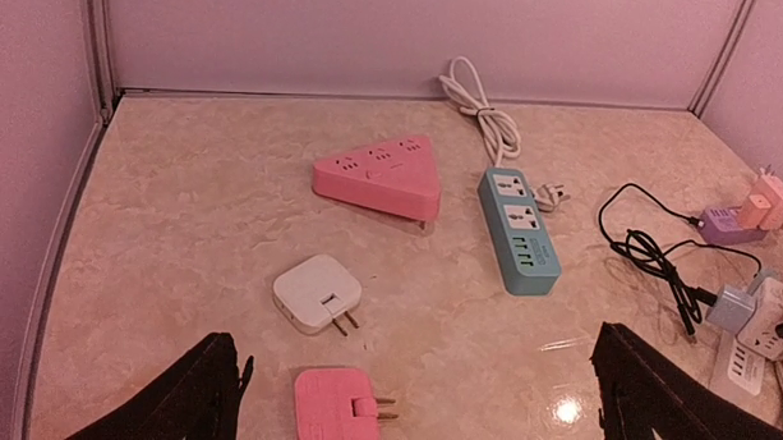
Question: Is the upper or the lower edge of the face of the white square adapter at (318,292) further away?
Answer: upper

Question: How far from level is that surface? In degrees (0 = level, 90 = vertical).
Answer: 2°

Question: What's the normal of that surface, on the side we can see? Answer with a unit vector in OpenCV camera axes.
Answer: x=0.20, y=-0.66, z=-0.72

